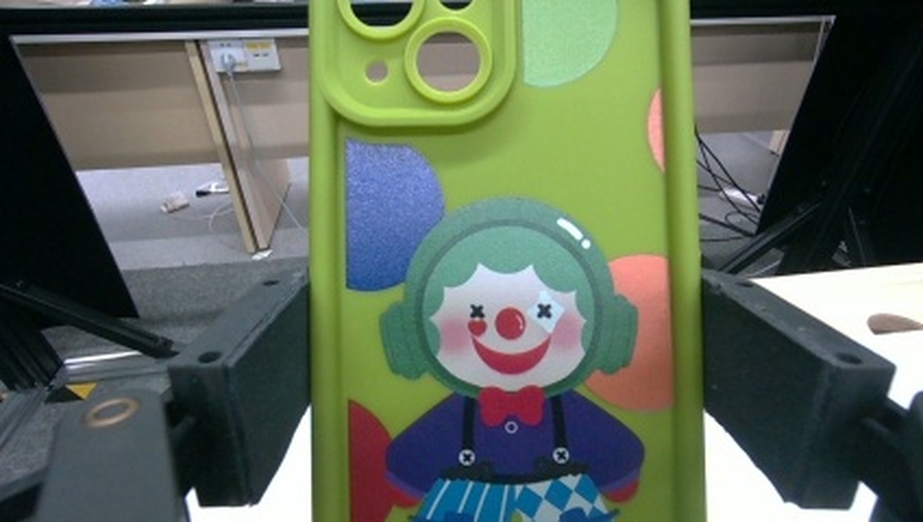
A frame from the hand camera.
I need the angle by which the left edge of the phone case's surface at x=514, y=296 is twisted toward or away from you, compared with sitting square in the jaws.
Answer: 1° toward me.
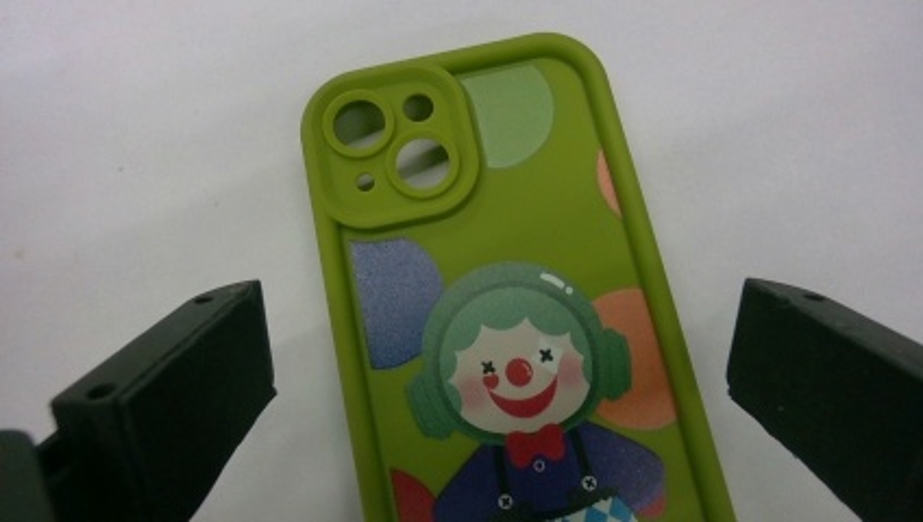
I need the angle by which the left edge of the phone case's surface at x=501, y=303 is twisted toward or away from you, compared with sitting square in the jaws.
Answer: 1° away from me.
